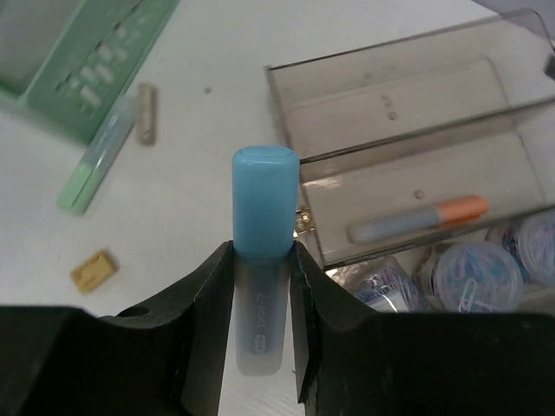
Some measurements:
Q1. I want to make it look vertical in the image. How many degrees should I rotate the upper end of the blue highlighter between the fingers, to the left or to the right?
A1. Turn it 2 deg to the left.

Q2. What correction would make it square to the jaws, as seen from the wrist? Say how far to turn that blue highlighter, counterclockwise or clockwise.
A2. Turn it 3 deg counterclockwise.

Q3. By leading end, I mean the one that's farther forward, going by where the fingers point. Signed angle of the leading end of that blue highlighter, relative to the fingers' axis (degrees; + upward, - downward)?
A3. 63

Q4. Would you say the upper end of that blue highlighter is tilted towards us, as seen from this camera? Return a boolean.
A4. True

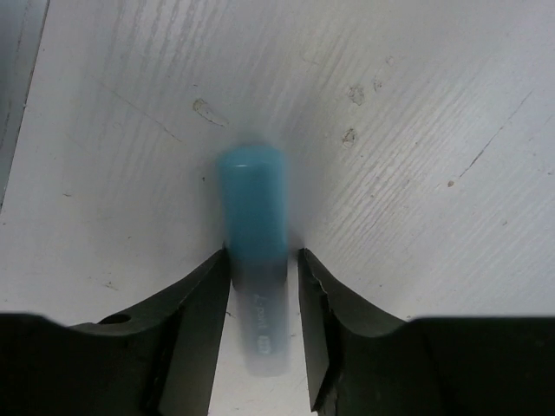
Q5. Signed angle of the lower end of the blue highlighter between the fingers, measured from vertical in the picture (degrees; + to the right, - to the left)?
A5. 4

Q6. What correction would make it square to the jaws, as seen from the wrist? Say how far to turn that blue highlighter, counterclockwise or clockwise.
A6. Turn it 2 deg clockwise.

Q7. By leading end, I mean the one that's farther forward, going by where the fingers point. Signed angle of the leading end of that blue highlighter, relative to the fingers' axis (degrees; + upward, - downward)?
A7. 68

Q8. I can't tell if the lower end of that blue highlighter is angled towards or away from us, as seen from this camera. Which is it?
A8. Away from us.

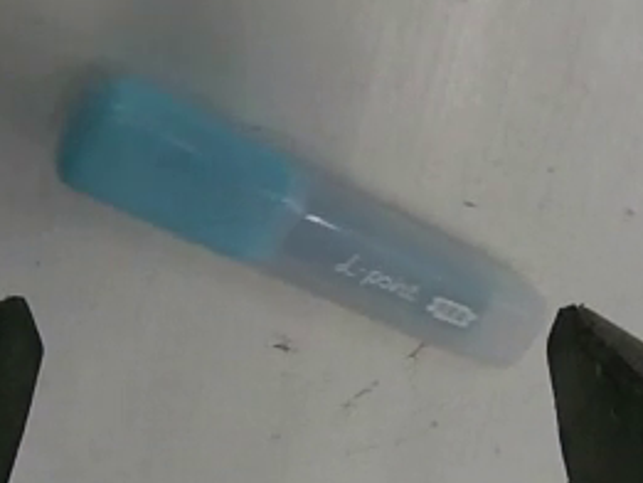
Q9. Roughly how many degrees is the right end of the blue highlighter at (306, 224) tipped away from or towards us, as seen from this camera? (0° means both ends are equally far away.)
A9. 35 deg away from us.

